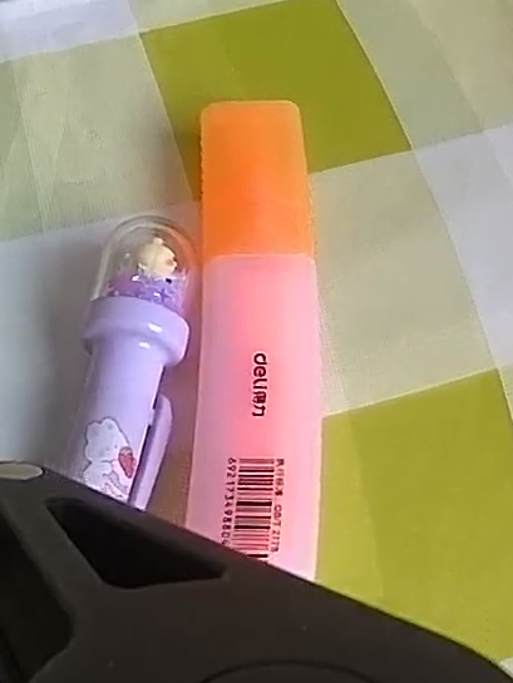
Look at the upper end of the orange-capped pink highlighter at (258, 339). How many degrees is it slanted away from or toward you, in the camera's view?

Away by 31 degrees

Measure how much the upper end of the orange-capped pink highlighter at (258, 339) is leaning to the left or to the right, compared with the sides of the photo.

Left by 1 degree

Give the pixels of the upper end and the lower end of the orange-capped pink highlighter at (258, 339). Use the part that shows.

(241, 100) and (248, 578)

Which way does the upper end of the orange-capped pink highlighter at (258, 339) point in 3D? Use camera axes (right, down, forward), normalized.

[-0.03, -0.88, 0.48]

